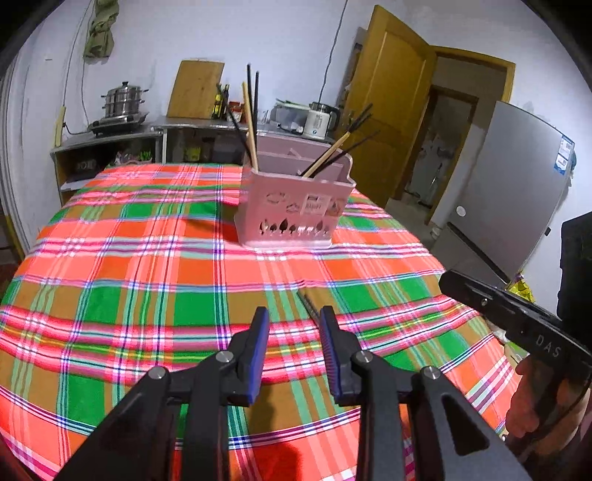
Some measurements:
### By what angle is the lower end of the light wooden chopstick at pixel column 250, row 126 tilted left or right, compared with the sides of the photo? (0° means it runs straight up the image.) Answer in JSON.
{"direction": "right", "degrees": 7}

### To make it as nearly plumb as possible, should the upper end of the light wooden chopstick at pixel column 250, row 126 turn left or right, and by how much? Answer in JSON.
{"turn": "right", "degrees": 17}

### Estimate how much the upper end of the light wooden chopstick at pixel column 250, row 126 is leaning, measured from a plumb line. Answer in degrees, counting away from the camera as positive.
5

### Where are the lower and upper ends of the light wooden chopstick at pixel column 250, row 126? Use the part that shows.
column 256, row 171 and column 244, row 81

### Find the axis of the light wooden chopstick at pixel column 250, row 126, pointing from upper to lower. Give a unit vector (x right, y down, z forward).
[0.07, 0.84, 0.55]

